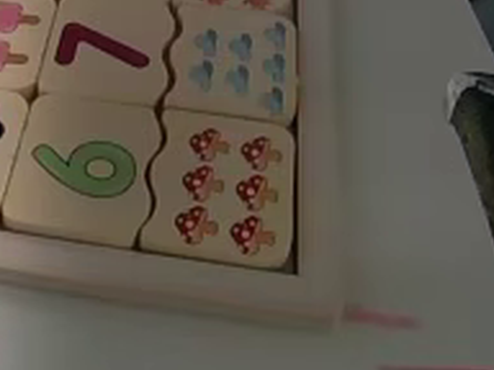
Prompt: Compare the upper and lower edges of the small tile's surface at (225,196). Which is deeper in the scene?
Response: The upper edge

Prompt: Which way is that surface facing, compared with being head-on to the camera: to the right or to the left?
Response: To the right

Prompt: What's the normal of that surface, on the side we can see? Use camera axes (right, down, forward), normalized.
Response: x=0.16, y=-0.65, z=-0.74

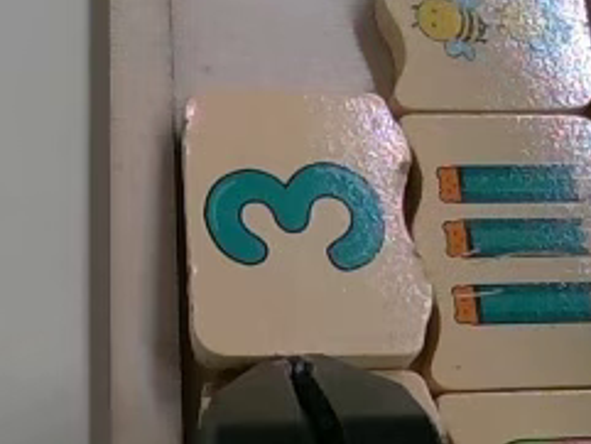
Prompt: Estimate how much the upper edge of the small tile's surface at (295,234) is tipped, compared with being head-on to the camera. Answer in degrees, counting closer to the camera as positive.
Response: -25

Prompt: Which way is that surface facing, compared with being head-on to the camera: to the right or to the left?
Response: To the right

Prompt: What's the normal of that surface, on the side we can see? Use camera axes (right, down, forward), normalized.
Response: x=0.17, y=-0.42, z=-0.89

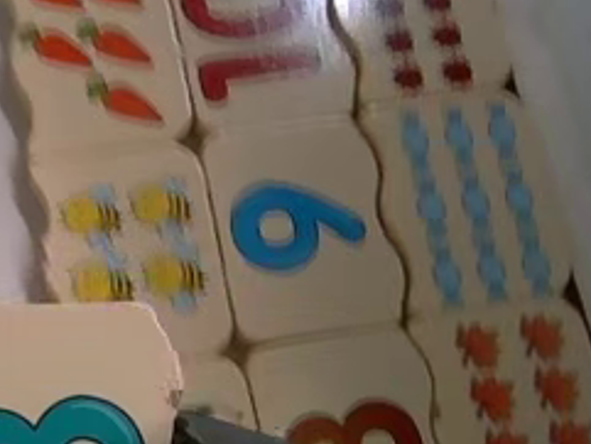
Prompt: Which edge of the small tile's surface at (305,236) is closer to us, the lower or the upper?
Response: The lower edge

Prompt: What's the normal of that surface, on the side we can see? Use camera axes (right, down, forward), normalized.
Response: x=0.32, y=-0.35, z=-0.88

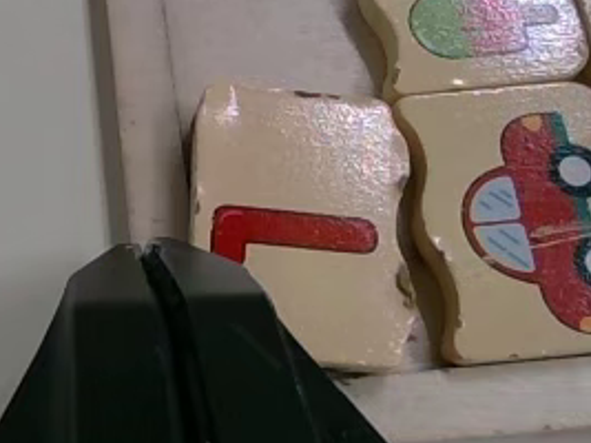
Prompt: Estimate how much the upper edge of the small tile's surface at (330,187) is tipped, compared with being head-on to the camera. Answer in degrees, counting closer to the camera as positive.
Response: -18

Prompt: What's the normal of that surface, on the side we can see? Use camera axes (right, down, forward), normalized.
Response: x=0.14, y=-0.27, z=-0.95

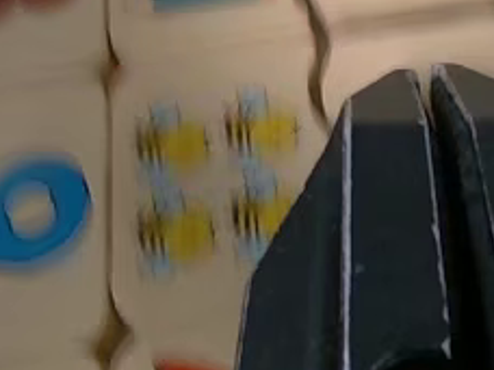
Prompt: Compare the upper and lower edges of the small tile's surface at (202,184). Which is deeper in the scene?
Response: The upper edge

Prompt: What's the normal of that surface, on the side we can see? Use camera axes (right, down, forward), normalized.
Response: x=-0.16, y=-0.37, z=-0.92

